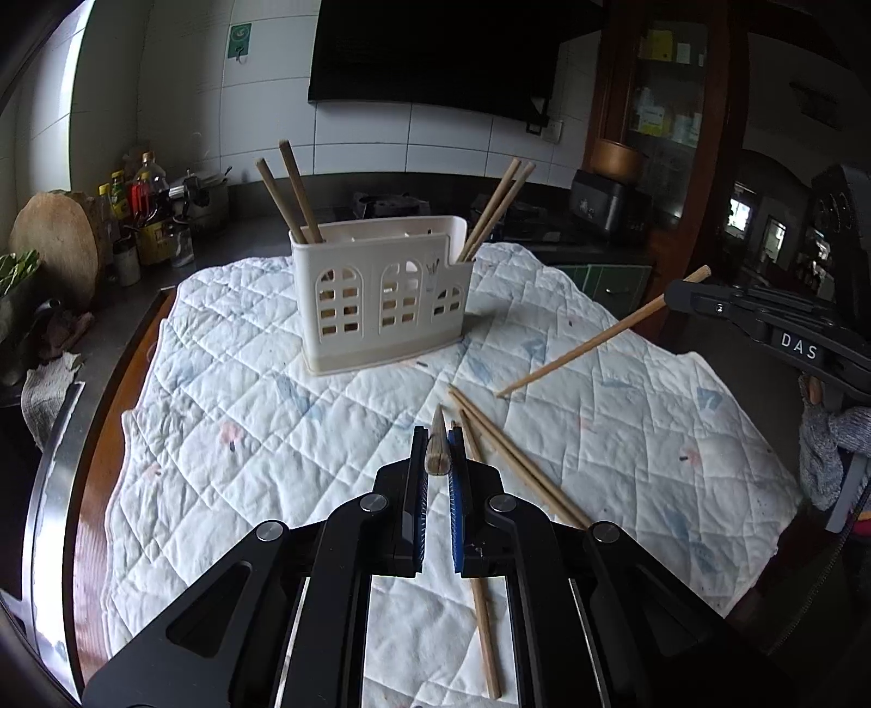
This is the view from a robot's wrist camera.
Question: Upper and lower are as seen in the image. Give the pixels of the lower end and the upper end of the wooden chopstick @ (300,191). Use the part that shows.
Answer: (319,243) and (282,140)

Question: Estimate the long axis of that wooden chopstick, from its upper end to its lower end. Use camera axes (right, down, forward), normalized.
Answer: [0.01, 0.44, 0.90]

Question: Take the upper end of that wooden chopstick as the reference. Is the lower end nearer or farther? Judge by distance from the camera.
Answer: Farther

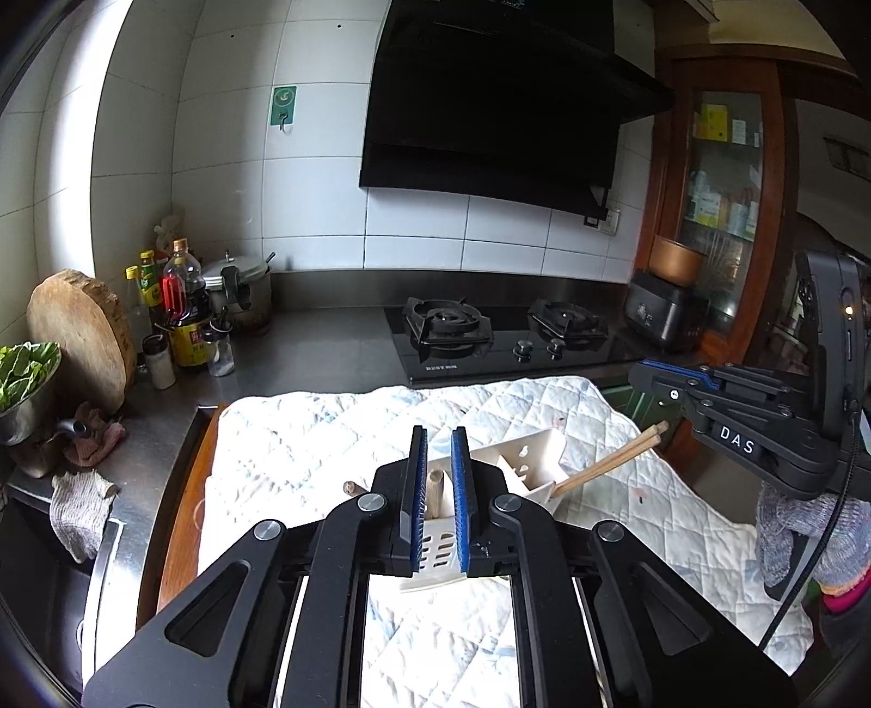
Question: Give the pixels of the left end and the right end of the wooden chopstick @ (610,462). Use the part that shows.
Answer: (549,494) and (669,425)

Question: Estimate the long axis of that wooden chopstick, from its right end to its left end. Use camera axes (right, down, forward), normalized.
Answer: [-0.41, 0.60, 0.69]

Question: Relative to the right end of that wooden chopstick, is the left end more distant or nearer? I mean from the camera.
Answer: More distant

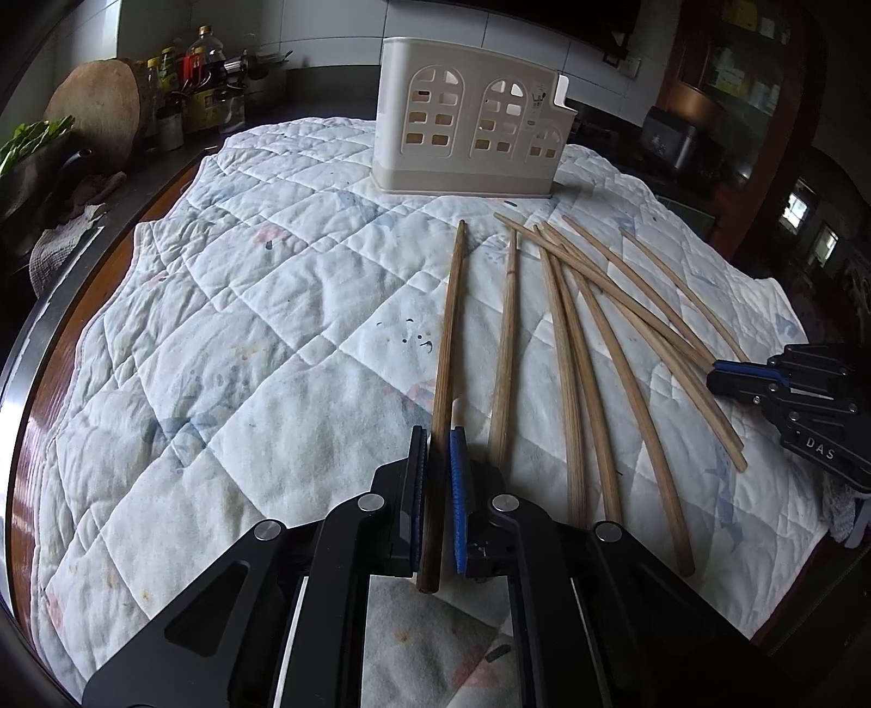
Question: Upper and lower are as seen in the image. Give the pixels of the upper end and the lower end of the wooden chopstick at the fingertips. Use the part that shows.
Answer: (458,220) and (424,592)

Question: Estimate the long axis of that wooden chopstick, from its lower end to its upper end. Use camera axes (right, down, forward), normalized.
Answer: [0.09, -0.76, 0.64]

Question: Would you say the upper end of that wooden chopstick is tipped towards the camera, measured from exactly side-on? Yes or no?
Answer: No

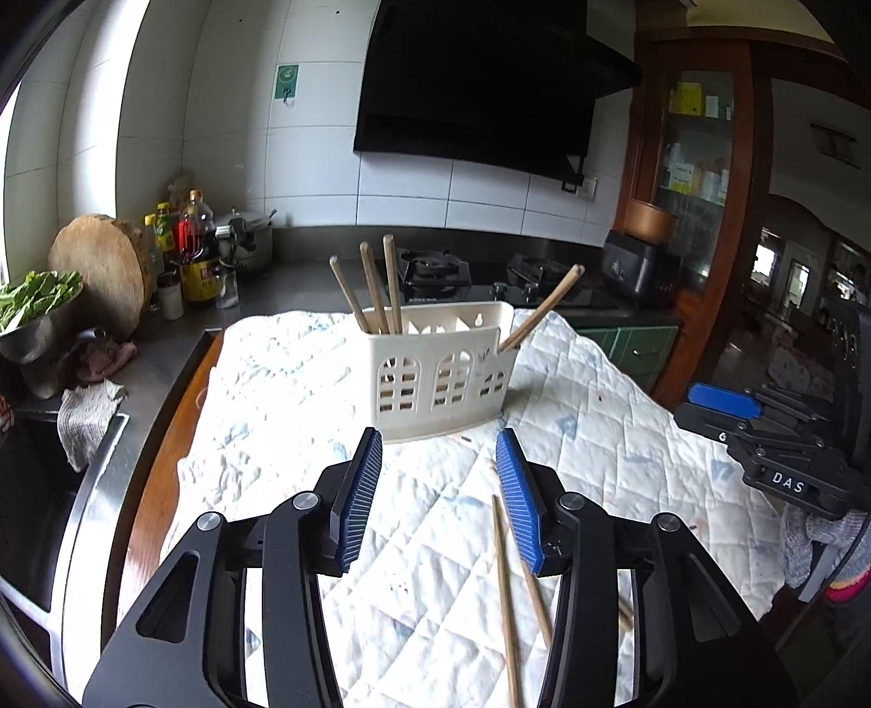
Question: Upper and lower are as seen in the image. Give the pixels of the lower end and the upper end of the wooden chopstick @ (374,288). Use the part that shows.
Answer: (385,334) and (363,241)

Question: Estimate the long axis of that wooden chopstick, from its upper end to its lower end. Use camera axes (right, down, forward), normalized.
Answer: [0.04, 0.57, 0.82]

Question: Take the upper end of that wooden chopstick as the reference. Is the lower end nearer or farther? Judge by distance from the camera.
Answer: Farther

